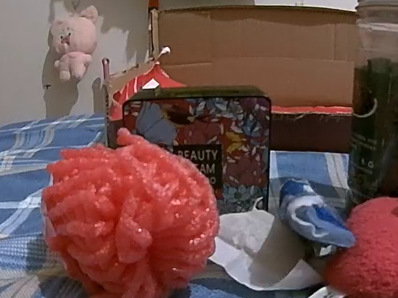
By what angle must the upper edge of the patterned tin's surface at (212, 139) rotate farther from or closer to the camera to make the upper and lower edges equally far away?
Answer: Turn it 14° farther from the camera.
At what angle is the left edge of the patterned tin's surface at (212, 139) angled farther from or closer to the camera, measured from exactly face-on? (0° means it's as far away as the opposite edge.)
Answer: 0°.
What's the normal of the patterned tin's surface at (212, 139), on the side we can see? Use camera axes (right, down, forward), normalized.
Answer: x=-0.03, y=0.26, z=-0.96
